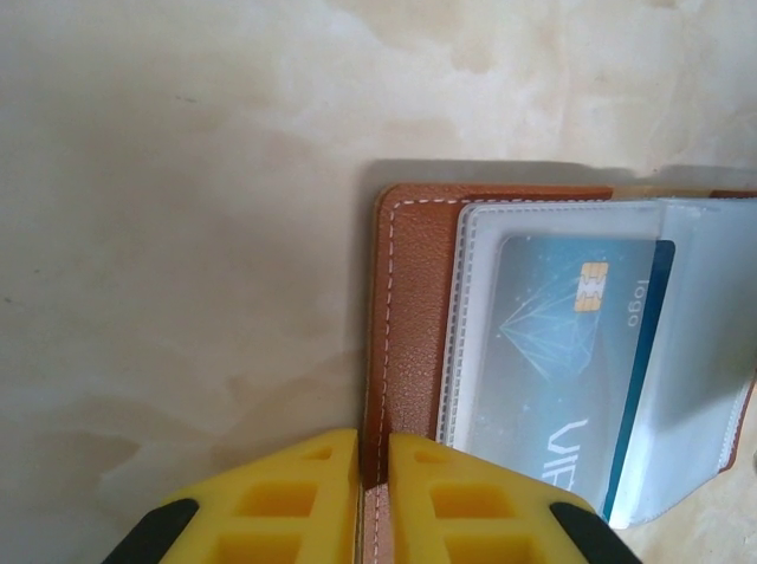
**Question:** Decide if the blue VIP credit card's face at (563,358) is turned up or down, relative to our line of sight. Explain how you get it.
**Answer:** Normal (right, down, forward): [0.44, 0.26, -0.86]
Result: down

